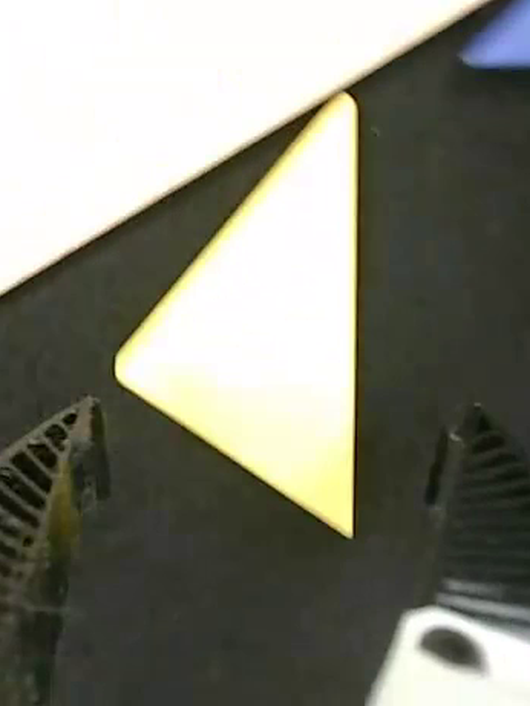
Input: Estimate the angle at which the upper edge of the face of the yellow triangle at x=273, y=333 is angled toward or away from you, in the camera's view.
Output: 27 degrees toward
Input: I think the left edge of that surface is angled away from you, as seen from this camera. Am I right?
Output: no
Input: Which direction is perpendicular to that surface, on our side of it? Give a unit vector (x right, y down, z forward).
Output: [0.14, 0.47, -0.87]
